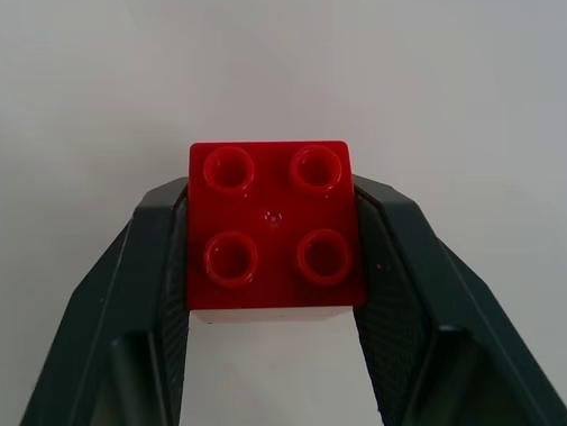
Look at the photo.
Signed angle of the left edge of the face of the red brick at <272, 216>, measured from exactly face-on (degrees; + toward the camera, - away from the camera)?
2
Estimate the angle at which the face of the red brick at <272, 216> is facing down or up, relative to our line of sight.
14 degrees up
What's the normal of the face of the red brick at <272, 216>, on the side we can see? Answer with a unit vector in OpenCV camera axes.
(0.06, -0.24, -0.97)
